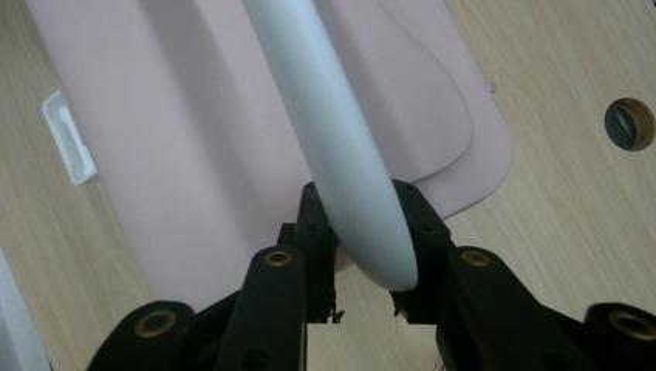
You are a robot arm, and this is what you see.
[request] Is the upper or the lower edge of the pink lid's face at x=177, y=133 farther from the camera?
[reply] The upper edge
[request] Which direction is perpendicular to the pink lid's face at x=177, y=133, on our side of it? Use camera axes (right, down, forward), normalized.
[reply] x=0.08, y=-0.09, z=-0.99
